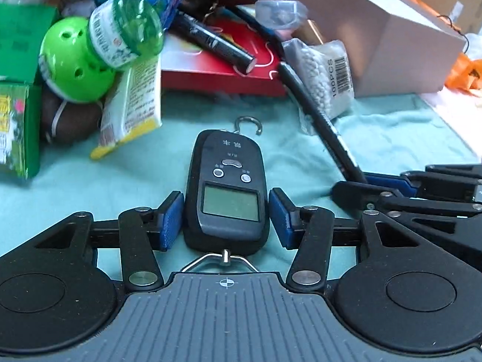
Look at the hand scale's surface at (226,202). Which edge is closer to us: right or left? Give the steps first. Normal (right, down, forward): x=0.26, y=-0.57, z=-0.78
Result: Left.
